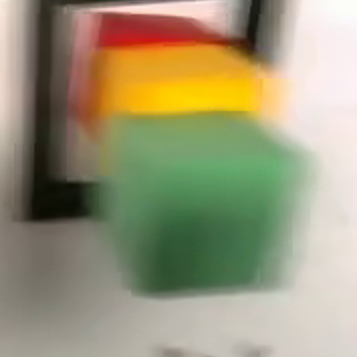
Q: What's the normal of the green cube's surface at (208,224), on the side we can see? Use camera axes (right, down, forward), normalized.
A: (0.32, 0.35, -0.88)
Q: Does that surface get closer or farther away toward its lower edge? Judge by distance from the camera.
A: farther away
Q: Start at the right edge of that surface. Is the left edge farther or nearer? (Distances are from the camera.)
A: nearer
